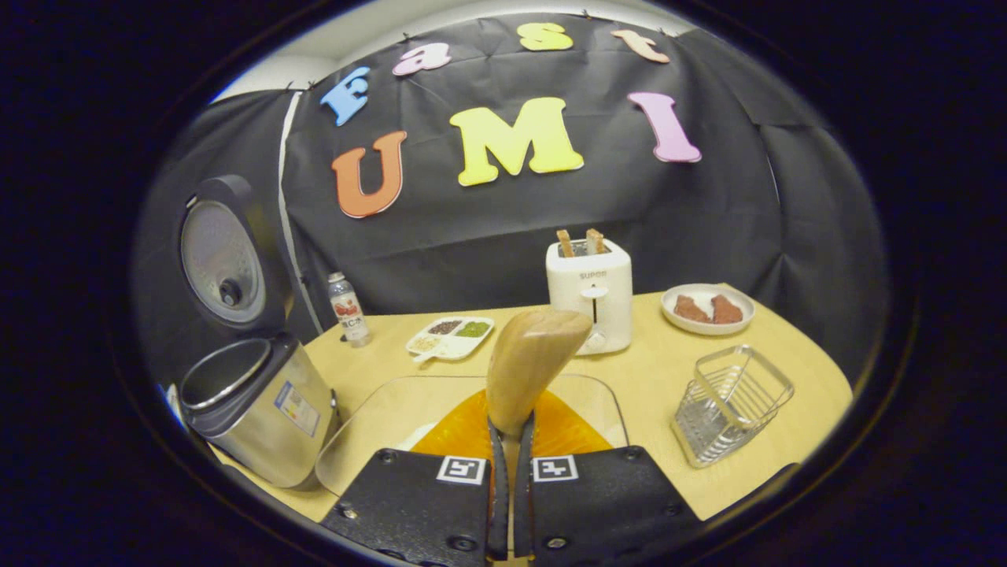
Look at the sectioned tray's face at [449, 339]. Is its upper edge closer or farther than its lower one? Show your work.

Normal (right, down, forward): (-0.16, -0.94, -0.30)
Result: Farther.

